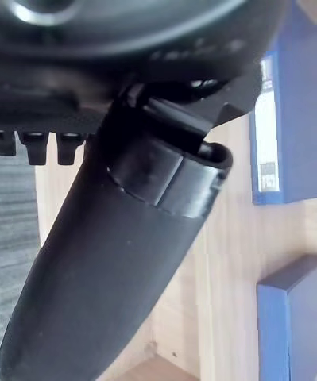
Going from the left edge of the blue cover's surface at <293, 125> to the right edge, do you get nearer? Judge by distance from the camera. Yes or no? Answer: No.
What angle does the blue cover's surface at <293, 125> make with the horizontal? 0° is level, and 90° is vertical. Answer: 2 degrees.
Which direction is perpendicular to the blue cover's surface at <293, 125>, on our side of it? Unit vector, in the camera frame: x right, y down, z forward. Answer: x=0.76, y=-0.04, z=-0.65
